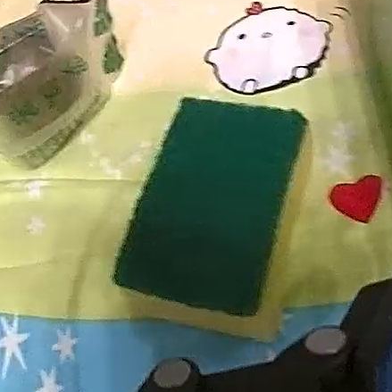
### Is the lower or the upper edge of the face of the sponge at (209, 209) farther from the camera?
Upper.

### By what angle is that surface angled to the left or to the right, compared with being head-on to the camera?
Left by 18 degrees.

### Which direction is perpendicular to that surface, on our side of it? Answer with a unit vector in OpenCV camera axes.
x=-0.28, y=-0.53, z=-0.80

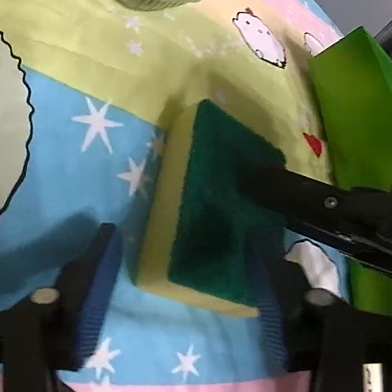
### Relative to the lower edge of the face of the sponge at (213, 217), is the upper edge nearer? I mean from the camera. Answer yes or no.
No.

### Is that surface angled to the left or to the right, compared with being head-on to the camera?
Right.

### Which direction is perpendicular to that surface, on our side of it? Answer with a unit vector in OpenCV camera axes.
x=0.60, y=-0.29, z=-0.75

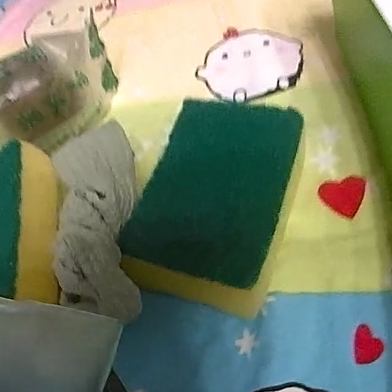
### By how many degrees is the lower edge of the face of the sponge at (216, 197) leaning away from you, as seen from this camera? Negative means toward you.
-37

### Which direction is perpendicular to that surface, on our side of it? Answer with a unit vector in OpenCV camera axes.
x=-0.20, y=-0.59, z=-0.78

